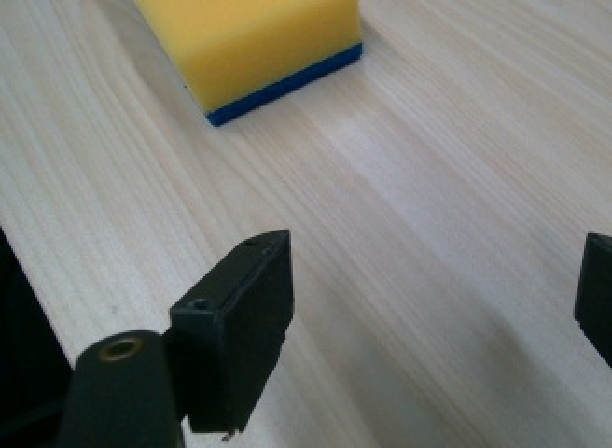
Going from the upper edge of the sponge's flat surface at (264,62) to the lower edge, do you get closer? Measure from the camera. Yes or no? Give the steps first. Normal (right, down, forward): x=0.46, y=0.75, z=-0.47
Result: No.
